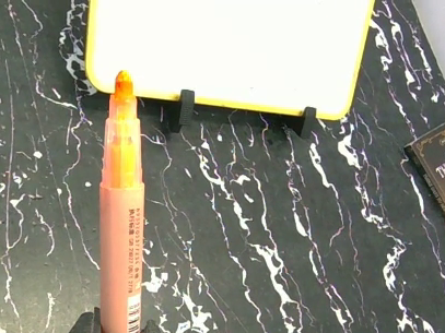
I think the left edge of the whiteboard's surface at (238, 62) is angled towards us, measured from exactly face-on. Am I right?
Yes
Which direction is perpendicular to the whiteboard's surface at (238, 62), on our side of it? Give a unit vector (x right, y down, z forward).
[0.54, 0.09, -0.84]
